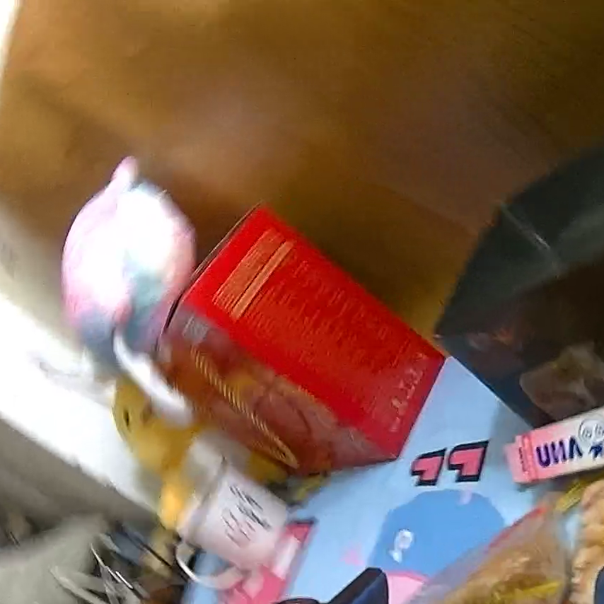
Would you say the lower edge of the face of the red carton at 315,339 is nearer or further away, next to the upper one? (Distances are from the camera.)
Nearer.
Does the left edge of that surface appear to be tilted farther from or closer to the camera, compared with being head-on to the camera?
Closer to the camera.
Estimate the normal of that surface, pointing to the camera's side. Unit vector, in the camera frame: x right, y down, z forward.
[0.40, -0.32, -0.86]
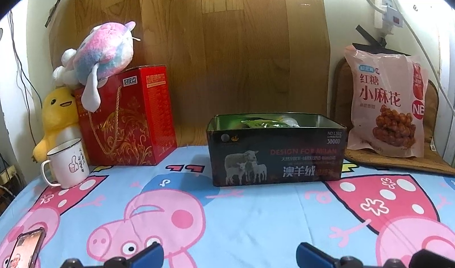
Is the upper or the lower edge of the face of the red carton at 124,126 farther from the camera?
The lower edge.
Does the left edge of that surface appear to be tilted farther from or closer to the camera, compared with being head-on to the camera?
Farther from the camera.
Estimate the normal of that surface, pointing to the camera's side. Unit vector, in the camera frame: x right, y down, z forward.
[-0.20, 0.29, -0.93]
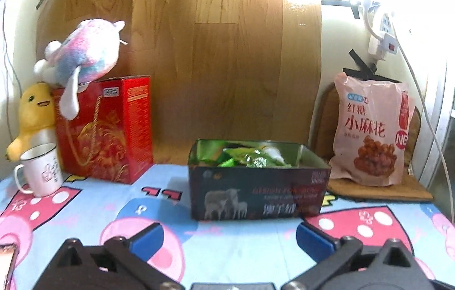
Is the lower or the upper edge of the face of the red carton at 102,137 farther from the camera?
The lower edge.
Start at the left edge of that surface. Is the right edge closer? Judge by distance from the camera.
Yes.
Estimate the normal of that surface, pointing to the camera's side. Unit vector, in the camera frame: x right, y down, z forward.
[-0.10, 0.31, -0.94]
